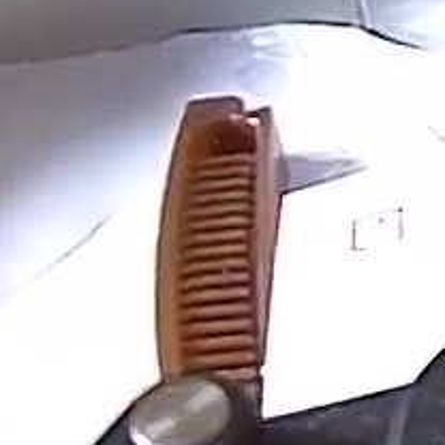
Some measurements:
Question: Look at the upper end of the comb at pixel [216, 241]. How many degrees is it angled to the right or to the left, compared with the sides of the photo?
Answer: 4° right.

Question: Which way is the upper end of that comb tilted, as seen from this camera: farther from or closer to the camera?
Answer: Farther.

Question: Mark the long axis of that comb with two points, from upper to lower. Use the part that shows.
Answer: [229, 97] and [208, 384]

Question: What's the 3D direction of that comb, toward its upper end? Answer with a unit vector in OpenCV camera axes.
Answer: x=0.07, y=-0.59, z=0.81

